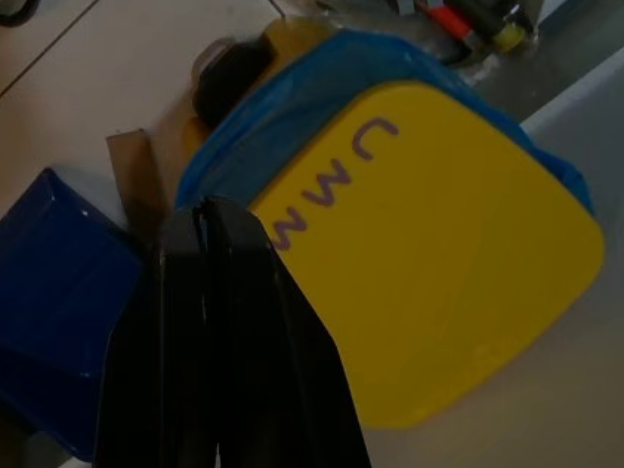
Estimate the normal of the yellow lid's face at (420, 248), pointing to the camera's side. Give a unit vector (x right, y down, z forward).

[0.23, 0.55, -0.81]

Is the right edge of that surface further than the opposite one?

Yes.

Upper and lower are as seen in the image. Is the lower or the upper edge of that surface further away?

Lower.

